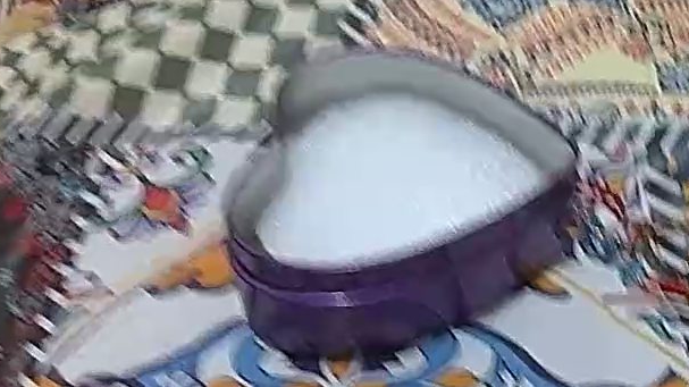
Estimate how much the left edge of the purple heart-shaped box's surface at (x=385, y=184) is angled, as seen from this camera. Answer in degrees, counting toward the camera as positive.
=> -11
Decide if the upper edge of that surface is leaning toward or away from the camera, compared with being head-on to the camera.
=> Away from the camera.
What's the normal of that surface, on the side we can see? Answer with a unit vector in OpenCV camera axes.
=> [-0.17, -0.73, -0.66]
